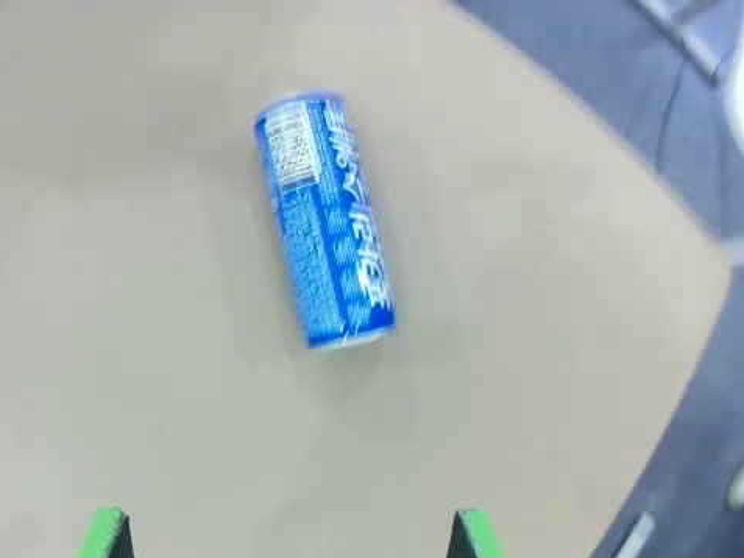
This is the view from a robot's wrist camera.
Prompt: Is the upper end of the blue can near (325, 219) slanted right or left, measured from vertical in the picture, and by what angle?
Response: 15 degrees left

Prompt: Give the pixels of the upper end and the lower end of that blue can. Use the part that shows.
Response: (291, 95) and (356, 343)

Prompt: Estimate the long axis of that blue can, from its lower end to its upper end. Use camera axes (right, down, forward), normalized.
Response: (-0.24, -0.97, 0.04)

